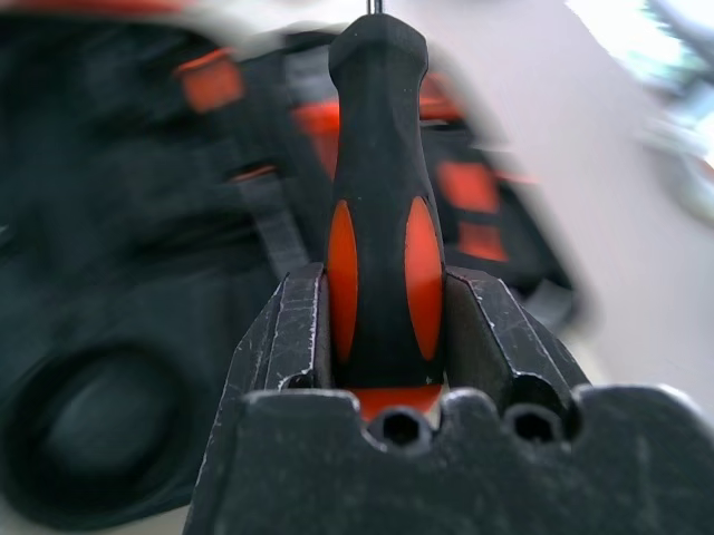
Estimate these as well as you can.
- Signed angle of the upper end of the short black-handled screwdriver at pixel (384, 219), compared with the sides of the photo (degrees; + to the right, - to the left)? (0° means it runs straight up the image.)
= -3
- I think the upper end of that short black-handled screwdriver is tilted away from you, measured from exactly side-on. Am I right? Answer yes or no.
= Yes
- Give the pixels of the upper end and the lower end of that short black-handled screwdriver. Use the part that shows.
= (373, 1) and (394, 419)
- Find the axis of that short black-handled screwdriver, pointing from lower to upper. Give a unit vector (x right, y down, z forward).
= x=-0.03, y=-0.97, z=0.25
